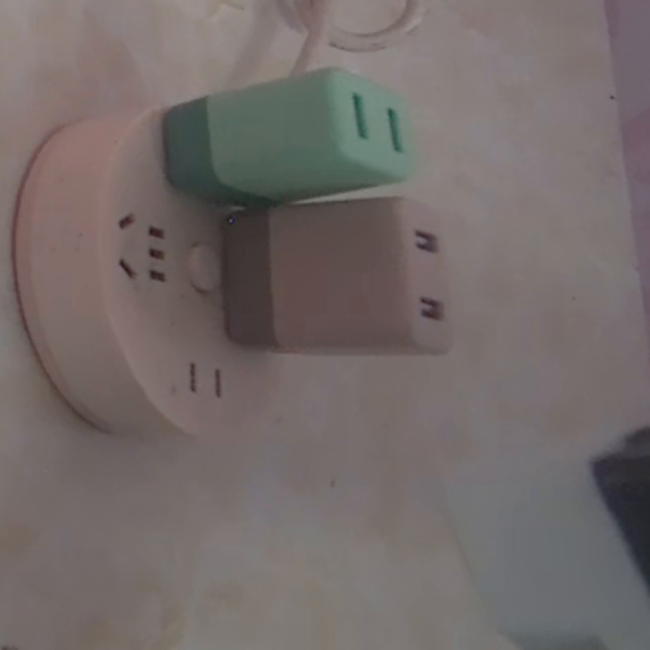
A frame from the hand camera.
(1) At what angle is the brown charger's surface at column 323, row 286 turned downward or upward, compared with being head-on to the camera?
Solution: 3 deg up
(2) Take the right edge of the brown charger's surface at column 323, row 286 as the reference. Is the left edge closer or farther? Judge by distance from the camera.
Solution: farther
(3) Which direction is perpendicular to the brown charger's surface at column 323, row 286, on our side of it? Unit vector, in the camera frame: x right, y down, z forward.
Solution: (-0.43, -0.03, -0.90)
